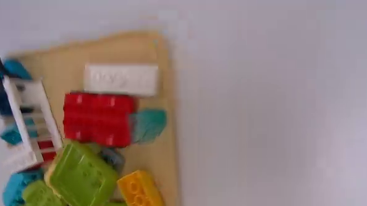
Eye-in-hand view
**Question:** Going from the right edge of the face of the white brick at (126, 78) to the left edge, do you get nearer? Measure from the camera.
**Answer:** No

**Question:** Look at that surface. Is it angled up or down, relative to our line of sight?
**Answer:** Up

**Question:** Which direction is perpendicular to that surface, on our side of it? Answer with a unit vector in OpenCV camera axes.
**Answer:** [-0.37, -0.10, -0.92]

